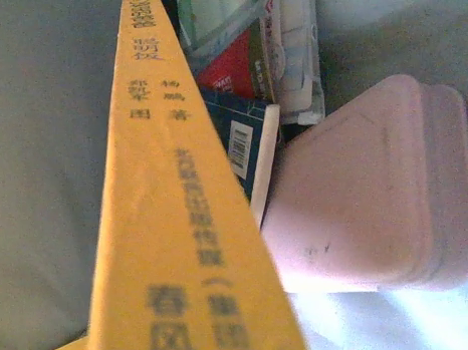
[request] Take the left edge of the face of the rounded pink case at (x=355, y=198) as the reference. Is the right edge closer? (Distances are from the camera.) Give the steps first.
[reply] Normal (right, down, forward): [-0.91, -0.09, -0.41]
Result: yes
